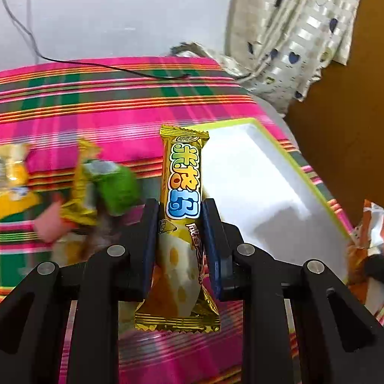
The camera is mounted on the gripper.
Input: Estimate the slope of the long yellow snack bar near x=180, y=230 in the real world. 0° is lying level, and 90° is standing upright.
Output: 6 degrees
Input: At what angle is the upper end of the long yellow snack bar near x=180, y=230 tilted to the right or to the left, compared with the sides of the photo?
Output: 1 degree right
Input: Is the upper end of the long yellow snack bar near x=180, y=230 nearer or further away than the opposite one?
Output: Further away
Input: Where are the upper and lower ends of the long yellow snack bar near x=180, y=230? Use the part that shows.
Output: x=182, y=126 and x=178, y=332
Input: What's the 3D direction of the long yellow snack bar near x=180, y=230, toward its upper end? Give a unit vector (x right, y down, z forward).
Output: (-0.01, -0.88, 0.47)
